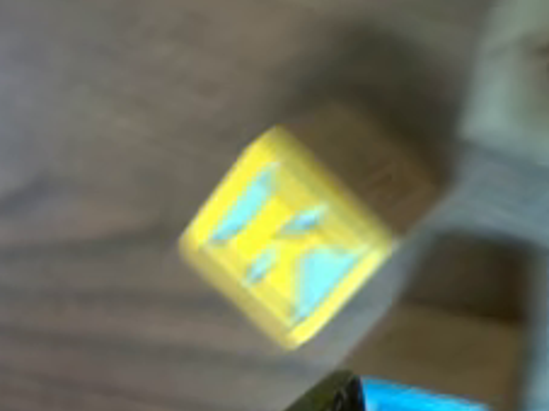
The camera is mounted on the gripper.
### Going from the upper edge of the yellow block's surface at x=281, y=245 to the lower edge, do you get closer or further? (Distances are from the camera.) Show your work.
Normal (right, down, forward): x=-0.51, y=0.32, z=-0.80
Result: further

